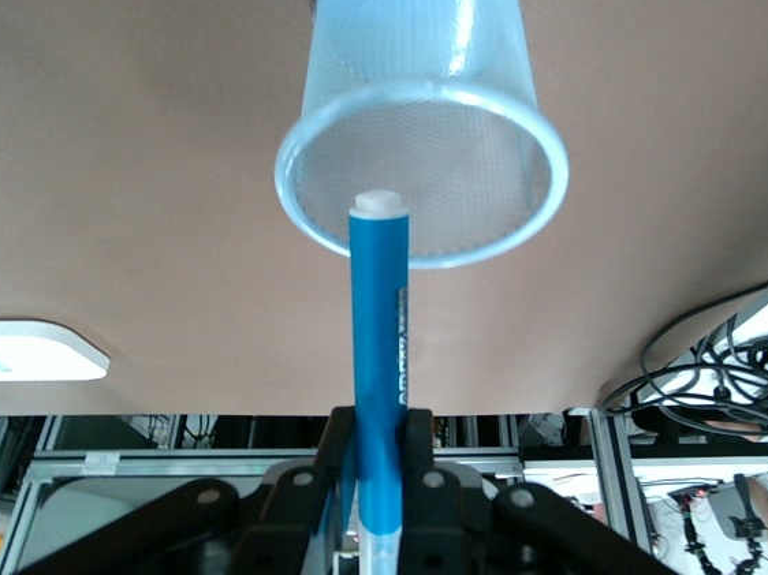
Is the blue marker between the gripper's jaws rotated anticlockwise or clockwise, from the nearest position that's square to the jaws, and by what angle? clockwise by 3°
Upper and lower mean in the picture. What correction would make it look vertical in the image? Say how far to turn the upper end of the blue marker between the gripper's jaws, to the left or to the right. turn it to the left by 1°
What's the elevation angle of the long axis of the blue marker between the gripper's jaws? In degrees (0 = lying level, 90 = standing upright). 42°
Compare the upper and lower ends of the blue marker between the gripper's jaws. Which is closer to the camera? the upper end
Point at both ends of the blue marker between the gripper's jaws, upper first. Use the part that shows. (382, 190) and (377, 574)
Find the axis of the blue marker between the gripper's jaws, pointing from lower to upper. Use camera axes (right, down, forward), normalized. (0.01, -0.94, -0.35)
